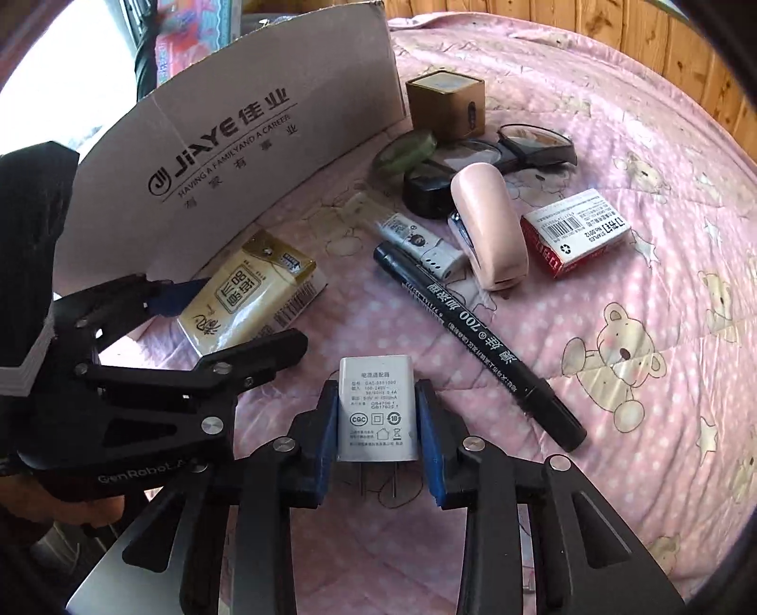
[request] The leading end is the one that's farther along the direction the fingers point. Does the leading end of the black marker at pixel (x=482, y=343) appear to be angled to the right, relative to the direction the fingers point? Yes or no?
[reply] No.
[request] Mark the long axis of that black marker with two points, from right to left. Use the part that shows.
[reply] (x=578, y=445) and (x=377, y=246)
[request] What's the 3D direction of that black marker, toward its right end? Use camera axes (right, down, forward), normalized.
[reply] (0.63, 0.66, -0.42)
